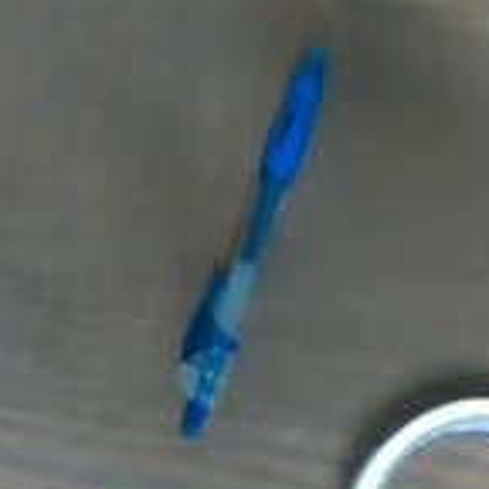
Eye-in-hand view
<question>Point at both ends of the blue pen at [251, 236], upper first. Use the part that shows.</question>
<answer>[323, 50] and [176, 432]</answer>
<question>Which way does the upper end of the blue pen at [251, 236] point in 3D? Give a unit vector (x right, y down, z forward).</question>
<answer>[0.33, -0.91, 0.26]</answer>
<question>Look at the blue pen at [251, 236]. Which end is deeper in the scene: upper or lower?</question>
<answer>The upper end</answer>
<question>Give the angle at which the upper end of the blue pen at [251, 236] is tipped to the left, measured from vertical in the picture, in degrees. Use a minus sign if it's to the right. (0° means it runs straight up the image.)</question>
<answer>-21</answer>
